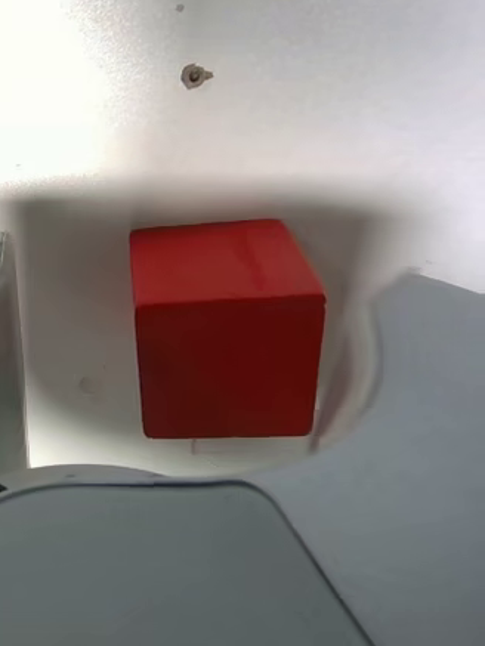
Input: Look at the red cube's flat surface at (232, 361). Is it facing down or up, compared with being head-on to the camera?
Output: Down.
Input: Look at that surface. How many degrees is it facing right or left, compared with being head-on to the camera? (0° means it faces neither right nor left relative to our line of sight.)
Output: Right by 14 degrees.
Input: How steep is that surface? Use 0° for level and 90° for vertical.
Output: 5 degrees.
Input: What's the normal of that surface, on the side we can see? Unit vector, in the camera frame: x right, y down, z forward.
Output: x=0.23, y=0.47, z=-0.85
